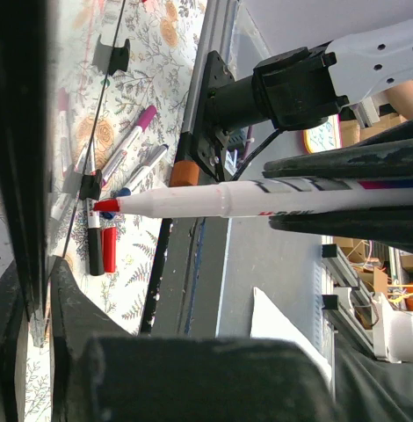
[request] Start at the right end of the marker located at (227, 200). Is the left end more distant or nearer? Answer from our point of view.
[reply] Nearer
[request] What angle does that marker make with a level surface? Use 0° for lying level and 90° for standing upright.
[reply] 42 degrees
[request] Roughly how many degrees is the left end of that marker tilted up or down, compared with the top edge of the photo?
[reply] 3 degrees down
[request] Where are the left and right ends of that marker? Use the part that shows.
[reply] (94, 207) and (412, 190)
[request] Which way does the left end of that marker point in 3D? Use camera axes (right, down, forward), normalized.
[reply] x=-0.93, y=0.05, z=-0.35
